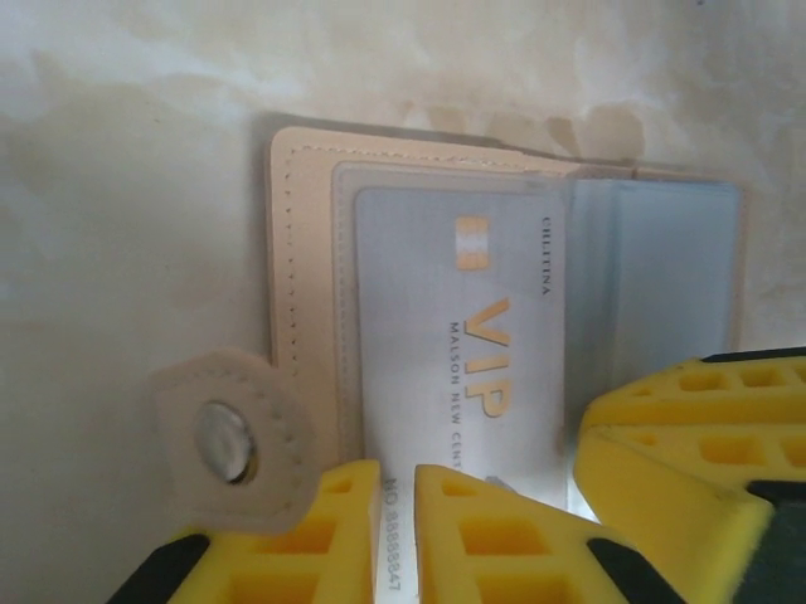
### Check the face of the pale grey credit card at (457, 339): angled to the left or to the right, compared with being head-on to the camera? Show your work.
Normal (right, down, forward): (0.47, 0.05, -0.88)
Result: Right.

